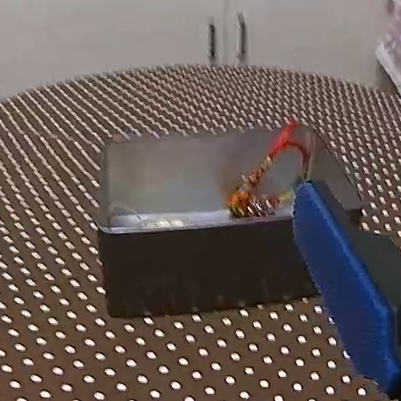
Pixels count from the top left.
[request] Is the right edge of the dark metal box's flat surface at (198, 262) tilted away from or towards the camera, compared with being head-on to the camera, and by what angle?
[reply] away by 10°
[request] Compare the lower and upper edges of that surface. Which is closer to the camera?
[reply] upper
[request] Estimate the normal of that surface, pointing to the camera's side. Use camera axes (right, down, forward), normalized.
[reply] [0.14, 0.59, -0.79]
